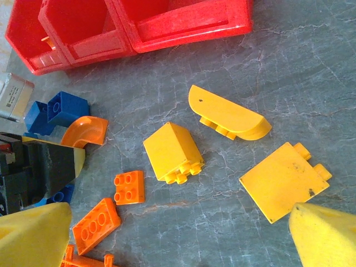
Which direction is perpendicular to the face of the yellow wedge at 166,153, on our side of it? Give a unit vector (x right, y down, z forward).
(-0.54, -0.20, -0.82)

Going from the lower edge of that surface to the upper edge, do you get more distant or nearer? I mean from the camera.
more distant

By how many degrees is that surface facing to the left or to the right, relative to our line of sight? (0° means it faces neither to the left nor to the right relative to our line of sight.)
36 deg left

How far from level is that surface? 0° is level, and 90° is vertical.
1 deg

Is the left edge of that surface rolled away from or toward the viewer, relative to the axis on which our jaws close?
away

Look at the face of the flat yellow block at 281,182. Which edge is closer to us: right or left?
right

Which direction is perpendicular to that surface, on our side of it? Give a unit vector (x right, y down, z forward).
(-0.54, -0.20, -0.81)

